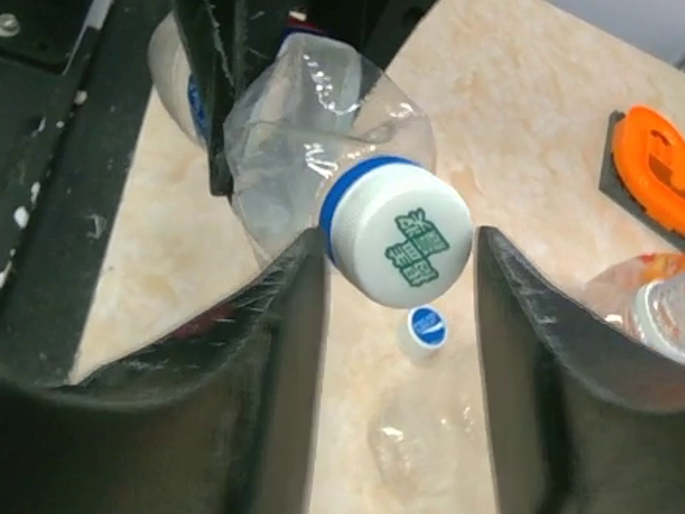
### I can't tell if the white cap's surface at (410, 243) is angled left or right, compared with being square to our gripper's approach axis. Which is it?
right

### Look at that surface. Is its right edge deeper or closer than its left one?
deeper

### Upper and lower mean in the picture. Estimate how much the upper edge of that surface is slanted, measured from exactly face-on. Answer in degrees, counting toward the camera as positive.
21

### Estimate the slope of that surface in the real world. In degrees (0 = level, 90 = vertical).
50 degrees

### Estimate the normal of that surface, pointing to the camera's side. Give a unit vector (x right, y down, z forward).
x=0.23, y=0.36, z=-0.91

